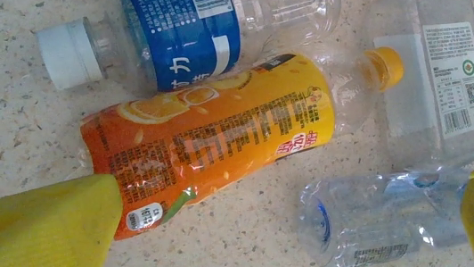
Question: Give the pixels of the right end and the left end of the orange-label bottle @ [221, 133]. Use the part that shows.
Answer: [327, 86] and [97, 187]

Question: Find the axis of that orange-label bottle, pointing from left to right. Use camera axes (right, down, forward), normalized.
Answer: x=0.87, y=-0.38, z=0.32

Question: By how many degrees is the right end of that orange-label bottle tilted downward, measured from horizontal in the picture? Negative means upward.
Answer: -24

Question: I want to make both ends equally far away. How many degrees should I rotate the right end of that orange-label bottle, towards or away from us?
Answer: Turn it towards us by 18°.

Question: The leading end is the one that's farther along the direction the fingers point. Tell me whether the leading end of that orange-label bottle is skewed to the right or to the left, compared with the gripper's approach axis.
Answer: To the right.

